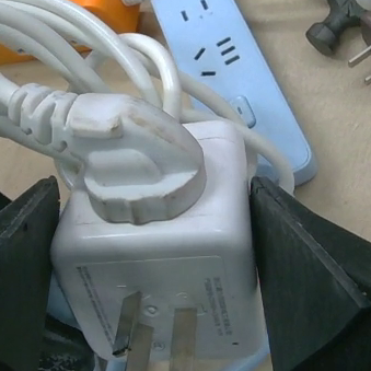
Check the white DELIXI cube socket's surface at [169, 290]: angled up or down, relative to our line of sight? down
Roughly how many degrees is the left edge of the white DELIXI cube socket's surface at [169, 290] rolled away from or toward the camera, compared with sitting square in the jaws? 4° away from the camera
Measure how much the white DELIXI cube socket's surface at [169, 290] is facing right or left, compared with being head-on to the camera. 4° left
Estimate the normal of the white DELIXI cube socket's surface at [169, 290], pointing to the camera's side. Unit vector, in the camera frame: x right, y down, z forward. x=-0.02, y=0.60, z=-0.80
